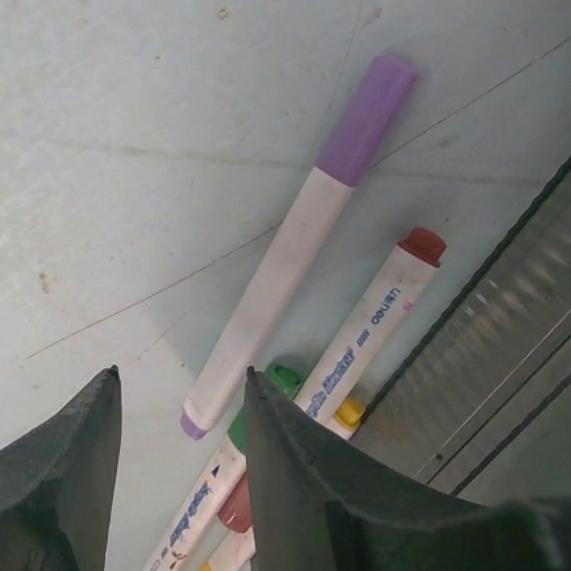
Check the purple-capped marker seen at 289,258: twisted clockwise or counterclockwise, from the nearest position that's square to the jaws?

CW.

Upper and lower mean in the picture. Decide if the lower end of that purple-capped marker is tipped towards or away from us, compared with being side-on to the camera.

Away.

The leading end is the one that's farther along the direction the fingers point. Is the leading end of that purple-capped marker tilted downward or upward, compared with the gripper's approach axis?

Up.

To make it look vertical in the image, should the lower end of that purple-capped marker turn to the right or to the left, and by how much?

Turn it right by 29 degrees.

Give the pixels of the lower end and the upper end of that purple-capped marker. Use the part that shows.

188,436 and 401,59

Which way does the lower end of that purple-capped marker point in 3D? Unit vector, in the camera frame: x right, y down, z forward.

(-0.46, 0.82, 0.34)

